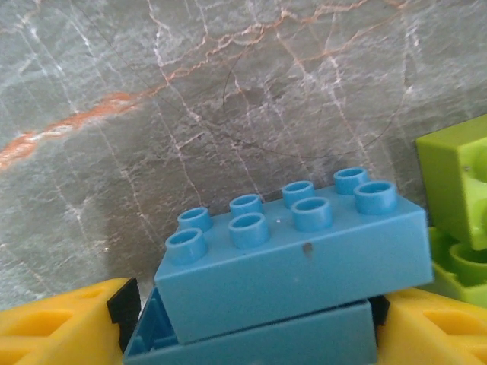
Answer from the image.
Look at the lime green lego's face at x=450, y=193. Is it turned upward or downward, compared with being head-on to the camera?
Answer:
downward
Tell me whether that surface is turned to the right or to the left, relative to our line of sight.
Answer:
to the left
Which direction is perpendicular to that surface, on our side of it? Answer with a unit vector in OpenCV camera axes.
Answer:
x=-0.95, y=0.32, z=0.05
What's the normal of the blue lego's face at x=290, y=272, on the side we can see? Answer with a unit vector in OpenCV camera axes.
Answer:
x=0.01, y=0.25, z=-0.97
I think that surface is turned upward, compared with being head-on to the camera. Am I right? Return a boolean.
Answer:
false
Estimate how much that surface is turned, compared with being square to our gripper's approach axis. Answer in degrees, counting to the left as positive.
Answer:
-1
